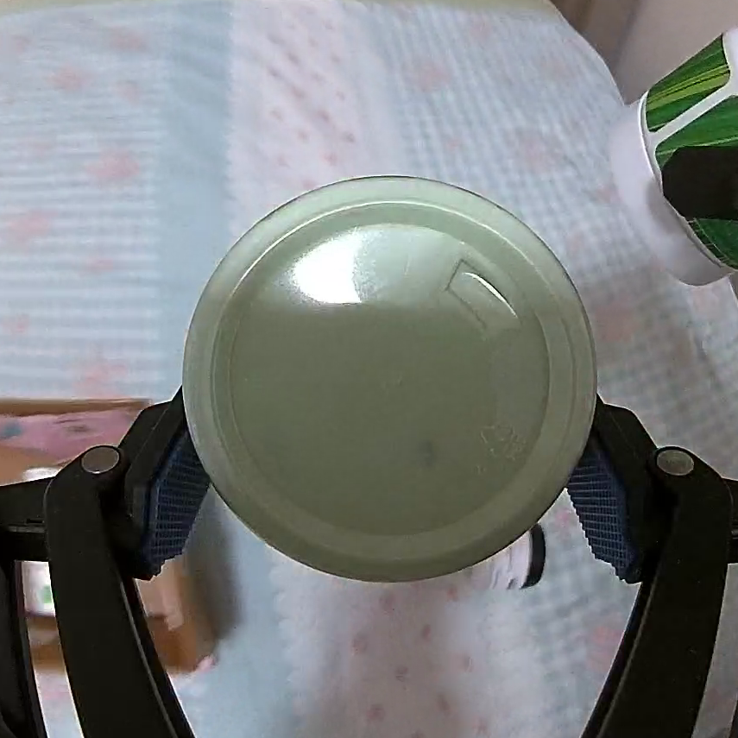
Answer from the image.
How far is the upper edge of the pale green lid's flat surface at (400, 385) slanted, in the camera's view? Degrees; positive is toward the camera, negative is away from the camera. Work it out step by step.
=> Normal (right, down, forward): x=0.01, y=-0.03, z=-1.00
Result: 0
